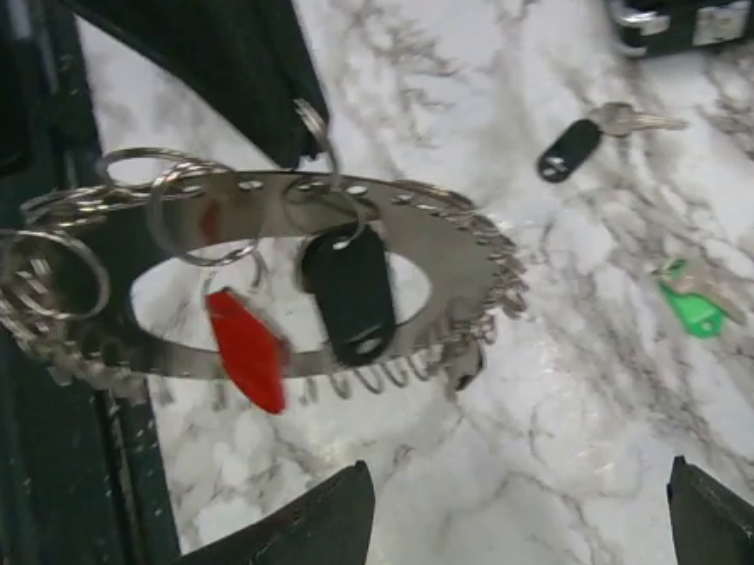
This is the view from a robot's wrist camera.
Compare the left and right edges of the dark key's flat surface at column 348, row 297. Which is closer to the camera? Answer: the left edge
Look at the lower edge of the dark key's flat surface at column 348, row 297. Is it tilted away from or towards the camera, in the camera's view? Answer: away from the camera
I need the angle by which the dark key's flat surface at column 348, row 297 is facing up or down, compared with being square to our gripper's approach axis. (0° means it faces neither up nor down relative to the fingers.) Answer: 13 degrees up
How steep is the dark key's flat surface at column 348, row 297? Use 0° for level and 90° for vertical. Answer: 59 degrees
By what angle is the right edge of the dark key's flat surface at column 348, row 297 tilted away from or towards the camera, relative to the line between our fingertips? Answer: 25 degrees away from the camera
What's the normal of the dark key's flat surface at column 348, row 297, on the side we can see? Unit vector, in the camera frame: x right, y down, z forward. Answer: x=0.22, y=0.40, z=-0.89
